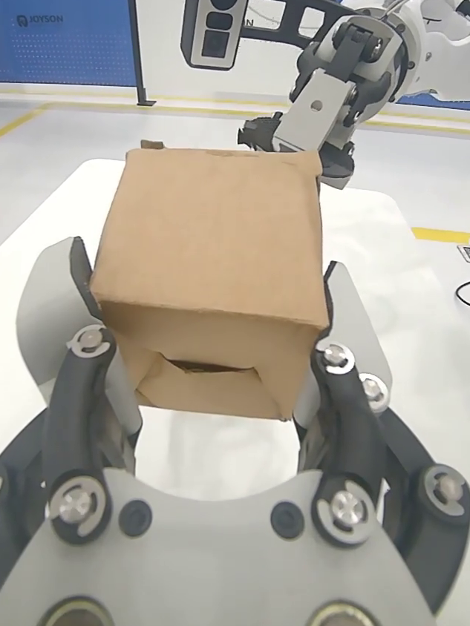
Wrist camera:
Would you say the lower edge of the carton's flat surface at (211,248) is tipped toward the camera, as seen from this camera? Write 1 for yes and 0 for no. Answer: 1
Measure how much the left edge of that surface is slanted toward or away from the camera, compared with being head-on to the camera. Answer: 2° toward
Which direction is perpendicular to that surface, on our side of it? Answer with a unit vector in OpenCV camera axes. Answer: (0.08, -0.55, -0.83)
